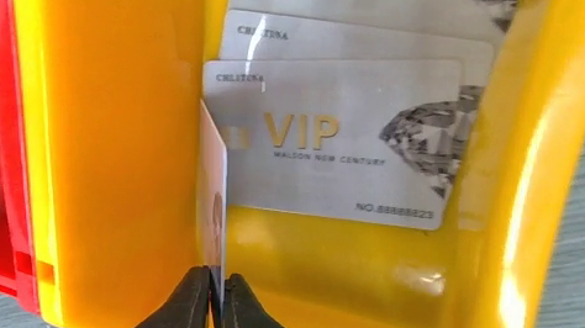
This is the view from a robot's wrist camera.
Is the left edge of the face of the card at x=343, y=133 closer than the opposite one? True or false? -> False
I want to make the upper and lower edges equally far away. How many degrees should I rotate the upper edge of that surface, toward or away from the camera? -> Turn it away from the camera by 12 degrees
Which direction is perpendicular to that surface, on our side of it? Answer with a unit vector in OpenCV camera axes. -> (-0.23, 0.26, -0.94)
